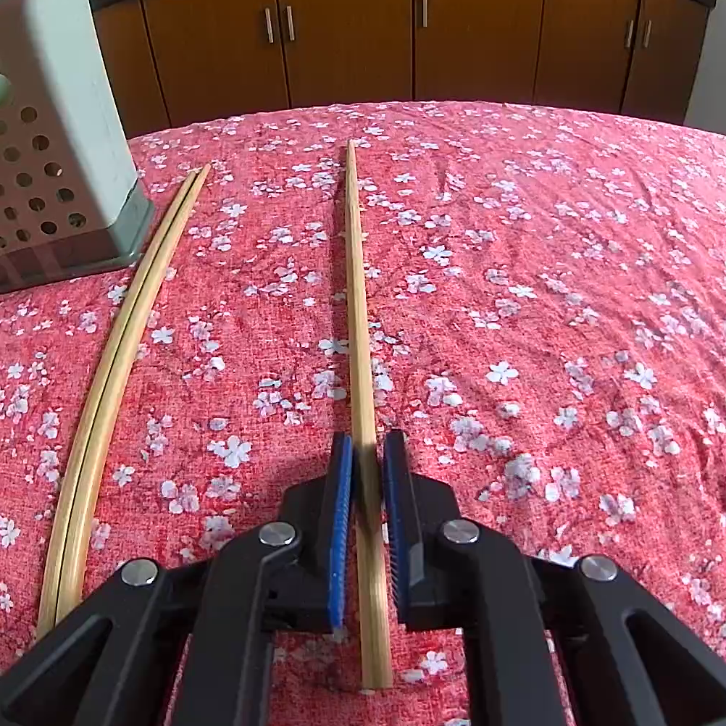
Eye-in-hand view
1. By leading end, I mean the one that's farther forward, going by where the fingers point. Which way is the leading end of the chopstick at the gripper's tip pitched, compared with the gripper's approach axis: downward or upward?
Up.
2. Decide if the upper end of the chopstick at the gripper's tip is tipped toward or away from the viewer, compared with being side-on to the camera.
Away.
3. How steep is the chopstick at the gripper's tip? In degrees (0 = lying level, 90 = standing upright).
1°.
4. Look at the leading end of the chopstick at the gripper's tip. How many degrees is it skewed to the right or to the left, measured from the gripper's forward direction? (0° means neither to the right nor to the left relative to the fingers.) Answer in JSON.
{"direction": "left", "degrees": 4}
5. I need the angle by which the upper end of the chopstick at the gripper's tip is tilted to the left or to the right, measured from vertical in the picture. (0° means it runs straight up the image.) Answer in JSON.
{"direction": "left", "degrees": 3}
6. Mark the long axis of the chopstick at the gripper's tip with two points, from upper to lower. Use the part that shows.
<348, 142> and <379, 689>
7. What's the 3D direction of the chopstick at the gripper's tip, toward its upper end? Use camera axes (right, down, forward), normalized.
x=-0.05, y=-0.79, z=0.61
